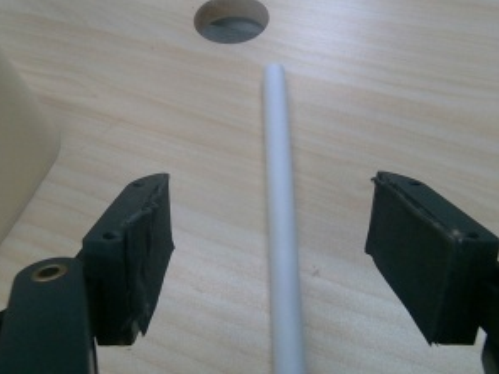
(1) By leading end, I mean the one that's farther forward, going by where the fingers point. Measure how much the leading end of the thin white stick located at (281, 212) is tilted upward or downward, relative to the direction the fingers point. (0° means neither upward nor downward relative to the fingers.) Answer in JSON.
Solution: {"direction": "up", "degrees": 44}
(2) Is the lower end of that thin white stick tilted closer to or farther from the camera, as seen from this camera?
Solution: Closer.
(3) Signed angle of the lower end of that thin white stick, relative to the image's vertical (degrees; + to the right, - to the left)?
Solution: 3
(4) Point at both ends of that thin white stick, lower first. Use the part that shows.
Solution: (288, 373) and (274, 64)
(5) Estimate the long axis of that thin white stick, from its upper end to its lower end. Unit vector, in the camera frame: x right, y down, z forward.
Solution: x=0.00, y=0.90, z=-0.43
